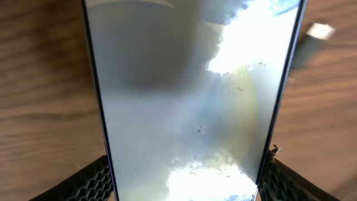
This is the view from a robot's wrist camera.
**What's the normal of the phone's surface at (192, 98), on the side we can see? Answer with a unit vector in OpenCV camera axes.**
(0.02, 0.40, -0.92)

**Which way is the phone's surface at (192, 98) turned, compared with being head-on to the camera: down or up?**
Down

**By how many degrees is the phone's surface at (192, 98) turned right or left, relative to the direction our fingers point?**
Right by 2 degrees

